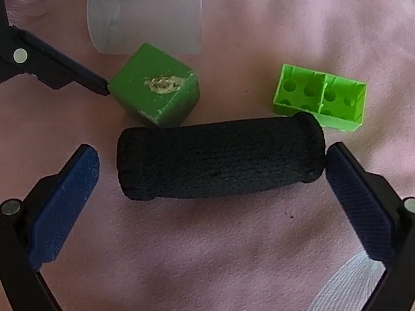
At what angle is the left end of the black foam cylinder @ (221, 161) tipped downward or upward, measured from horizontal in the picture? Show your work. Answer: Ends: left (116, 164); right (326, 149)
Result: Down by 4°
